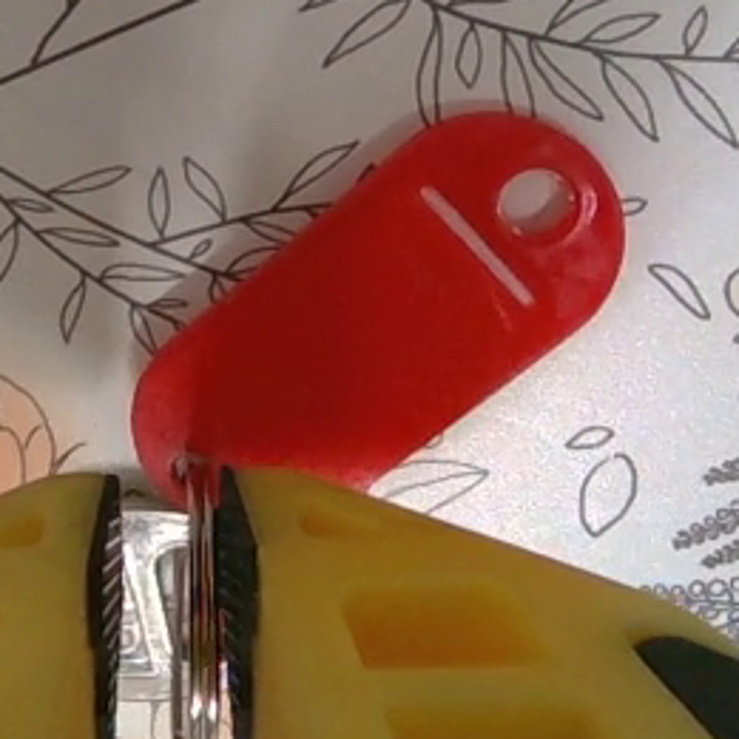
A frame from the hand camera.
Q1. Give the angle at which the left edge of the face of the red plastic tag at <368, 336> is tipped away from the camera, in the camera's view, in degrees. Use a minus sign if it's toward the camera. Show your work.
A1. Normal (right, down, forward): (0.02, 0.50, -0.87)
Result: -1

